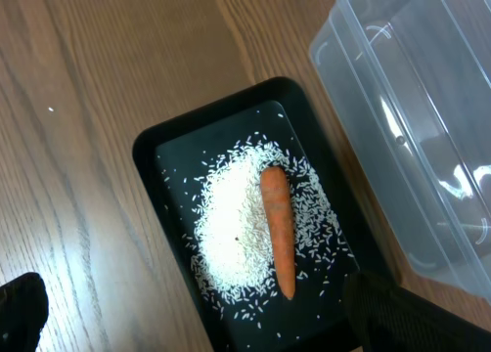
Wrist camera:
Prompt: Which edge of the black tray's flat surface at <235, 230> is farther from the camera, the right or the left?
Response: Right

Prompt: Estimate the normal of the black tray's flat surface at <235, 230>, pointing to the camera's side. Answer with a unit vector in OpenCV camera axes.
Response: x=0.20, y=-0.13, z=-0.97

